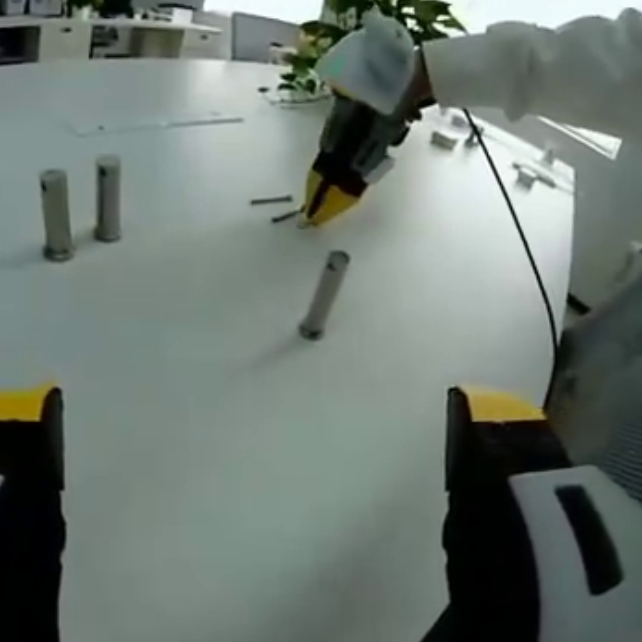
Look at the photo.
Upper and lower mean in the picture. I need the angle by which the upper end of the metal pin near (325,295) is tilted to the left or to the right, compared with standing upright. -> Left by 1 deg
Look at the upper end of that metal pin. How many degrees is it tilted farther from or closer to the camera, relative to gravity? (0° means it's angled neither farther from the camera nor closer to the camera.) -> 0 deg
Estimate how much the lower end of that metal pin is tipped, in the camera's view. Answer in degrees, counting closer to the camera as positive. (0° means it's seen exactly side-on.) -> -37
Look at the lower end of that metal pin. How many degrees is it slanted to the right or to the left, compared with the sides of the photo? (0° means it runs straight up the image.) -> Left by 21 deg
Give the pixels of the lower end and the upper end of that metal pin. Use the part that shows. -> (307,338) and (341,251)
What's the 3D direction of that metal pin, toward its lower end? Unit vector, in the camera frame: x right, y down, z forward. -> x=-0.29, y=0.71, z=0.65
